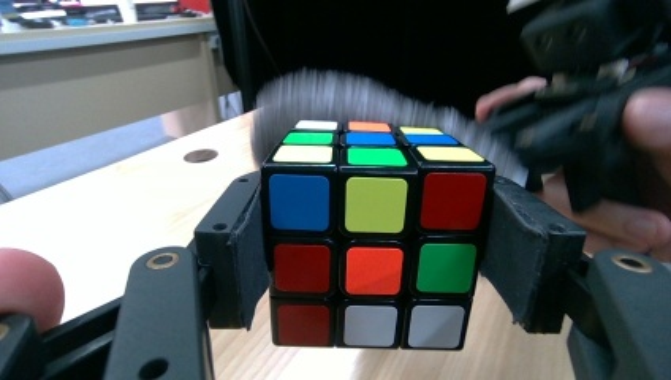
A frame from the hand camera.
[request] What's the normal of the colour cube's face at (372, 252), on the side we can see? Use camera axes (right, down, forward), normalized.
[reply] (-0.03, 0.32, -0.95)
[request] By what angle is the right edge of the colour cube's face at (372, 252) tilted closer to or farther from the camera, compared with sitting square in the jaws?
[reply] closer to the camera by 2°
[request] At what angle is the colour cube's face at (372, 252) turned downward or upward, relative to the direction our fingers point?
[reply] 0°
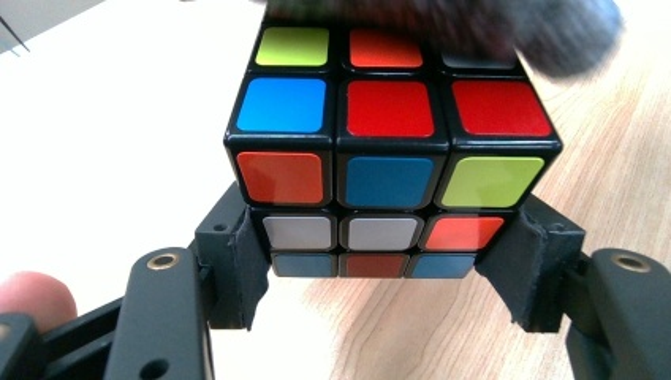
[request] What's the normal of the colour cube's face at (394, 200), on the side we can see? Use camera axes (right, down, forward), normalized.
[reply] (-0.02, 0.77, -0.63)
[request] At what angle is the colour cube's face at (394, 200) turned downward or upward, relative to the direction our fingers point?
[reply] downward by 32°
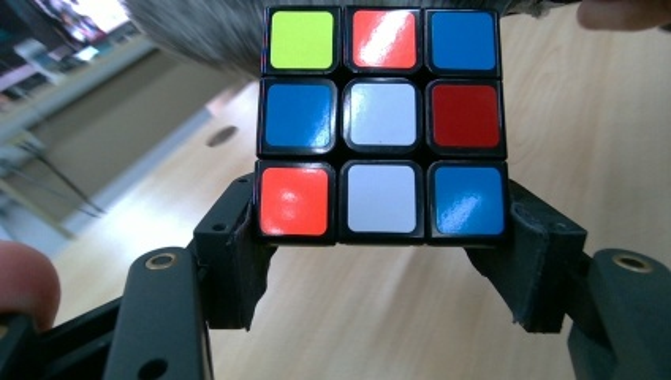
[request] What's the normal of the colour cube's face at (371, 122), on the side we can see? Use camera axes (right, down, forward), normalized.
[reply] (-0.01, -0.12, -0.99)
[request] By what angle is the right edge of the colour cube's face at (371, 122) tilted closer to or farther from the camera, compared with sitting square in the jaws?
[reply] closer to the camera by 1°
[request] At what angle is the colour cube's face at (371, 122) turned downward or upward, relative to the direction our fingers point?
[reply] upward by 25°
